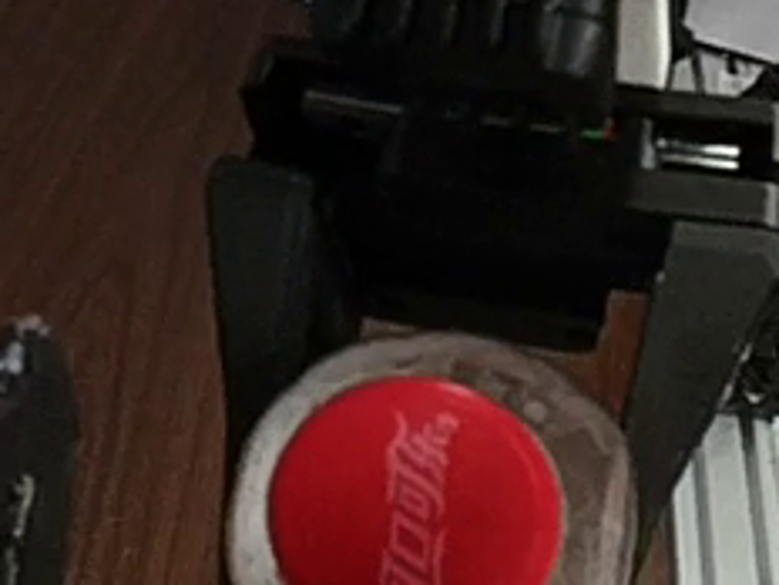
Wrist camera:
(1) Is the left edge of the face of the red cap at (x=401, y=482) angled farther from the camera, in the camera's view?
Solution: yes
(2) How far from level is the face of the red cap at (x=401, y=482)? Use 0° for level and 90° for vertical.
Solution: 39°
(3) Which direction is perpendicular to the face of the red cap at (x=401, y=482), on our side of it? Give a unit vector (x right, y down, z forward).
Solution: (-0.21, -0.15, -0.97)
